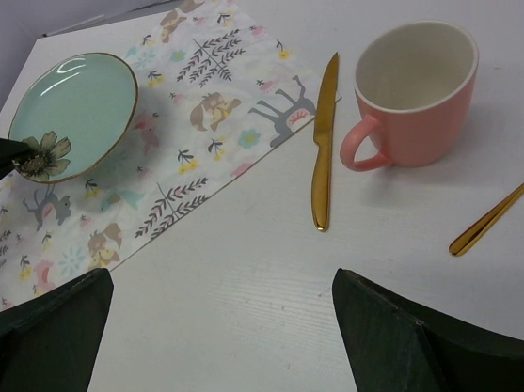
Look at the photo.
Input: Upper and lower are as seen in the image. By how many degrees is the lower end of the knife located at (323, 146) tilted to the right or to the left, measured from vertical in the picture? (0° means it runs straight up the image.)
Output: 3 degrees left
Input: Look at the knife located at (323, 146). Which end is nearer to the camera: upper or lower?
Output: Lower
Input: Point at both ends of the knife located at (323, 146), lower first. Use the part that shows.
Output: (318, 231) and (329, 53)
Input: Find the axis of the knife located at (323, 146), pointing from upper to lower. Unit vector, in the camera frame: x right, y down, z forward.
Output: [-0.11, 0.90, -0.42]
